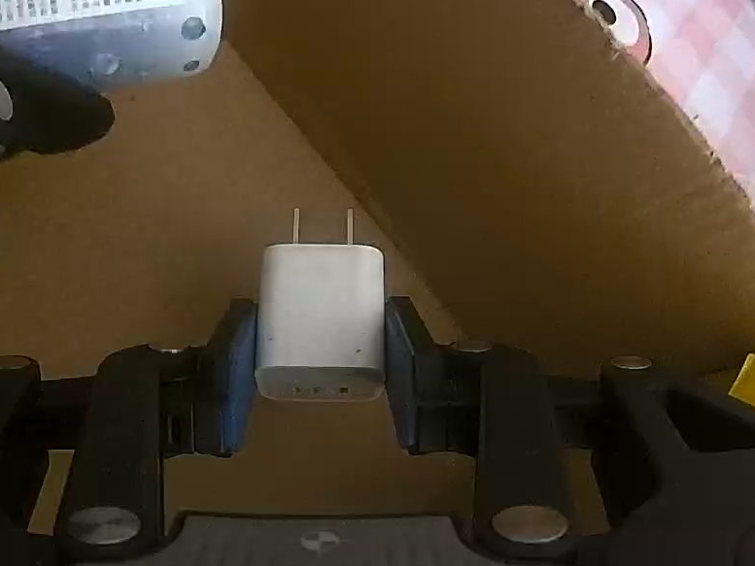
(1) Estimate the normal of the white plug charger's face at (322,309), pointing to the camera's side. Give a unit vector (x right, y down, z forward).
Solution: [0.07, -0.44, -0.90]
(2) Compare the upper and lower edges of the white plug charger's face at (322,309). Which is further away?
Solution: Upper.
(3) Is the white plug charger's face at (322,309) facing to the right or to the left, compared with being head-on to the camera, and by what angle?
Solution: 0 degrees.
